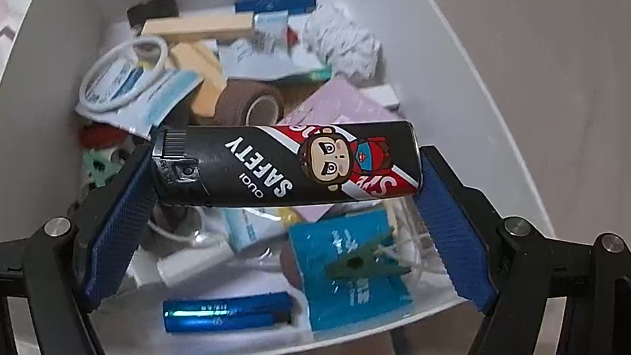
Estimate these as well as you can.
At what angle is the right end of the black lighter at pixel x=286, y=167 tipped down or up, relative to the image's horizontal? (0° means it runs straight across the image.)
up by 3°
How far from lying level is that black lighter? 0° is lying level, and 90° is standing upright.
1°
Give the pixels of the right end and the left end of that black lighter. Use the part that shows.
x=420, y=153 and x=152, y=170
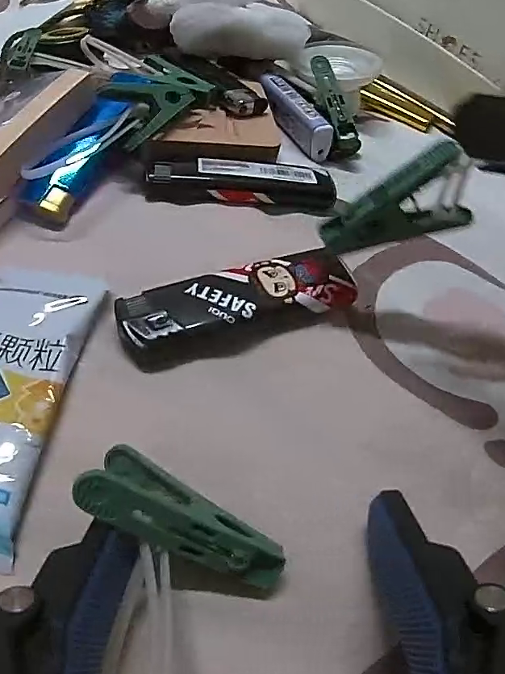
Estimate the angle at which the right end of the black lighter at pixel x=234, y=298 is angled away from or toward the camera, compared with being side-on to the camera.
away from the camera by 20°
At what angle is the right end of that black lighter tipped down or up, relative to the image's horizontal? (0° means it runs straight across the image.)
up by 14°
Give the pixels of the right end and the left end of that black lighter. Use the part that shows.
x=352, y=270 and x=116, y=329
